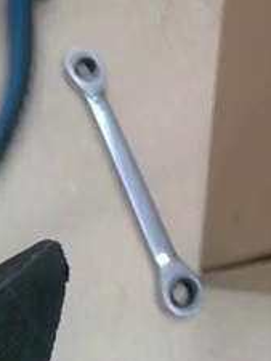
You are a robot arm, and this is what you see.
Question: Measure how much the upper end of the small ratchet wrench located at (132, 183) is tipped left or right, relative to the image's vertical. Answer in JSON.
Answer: {"direction": "left", "degrees": 24}

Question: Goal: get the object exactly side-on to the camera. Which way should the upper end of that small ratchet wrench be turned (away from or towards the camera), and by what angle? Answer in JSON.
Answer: {"turn": "towards", "degrees": 4}

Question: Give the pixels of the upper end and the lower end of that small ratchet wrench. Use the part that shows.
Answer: (75, 50) and (190, 315)

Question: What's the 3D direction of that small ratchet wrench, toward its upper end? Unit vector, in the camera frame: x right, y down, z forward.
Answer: x=-0.40, y=-0.91, z=0.07

